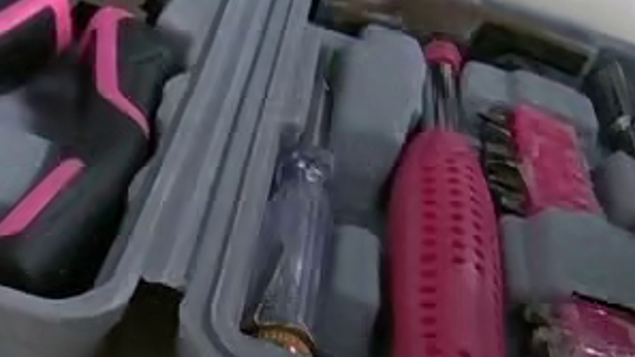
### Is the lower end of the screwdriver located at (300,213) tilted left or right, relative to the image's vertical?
Left.

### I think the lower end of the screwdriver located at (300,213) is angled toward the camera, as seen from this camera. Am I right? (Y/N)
Y

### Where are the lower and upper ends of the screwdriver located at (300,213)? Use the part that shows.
(278,353) and (325,58)

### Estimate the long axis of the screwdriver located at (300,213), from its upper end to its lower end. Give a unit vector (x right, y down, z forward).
x=-0.04, y=0.44, z=-0.89

